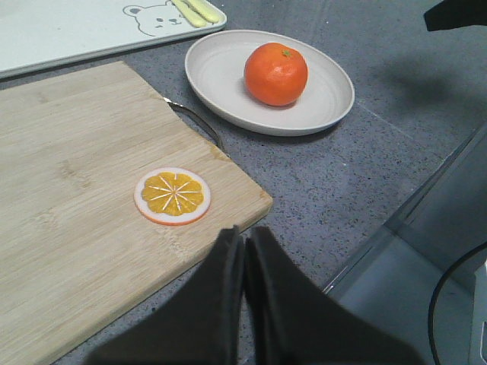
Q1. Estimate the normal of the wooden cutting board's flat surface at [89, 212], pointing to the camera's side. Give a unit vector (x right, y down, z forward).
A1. x=0.16, y=-0.66, z=-0.74

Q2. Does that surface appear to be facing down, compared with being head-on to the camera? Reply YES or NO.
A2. NO

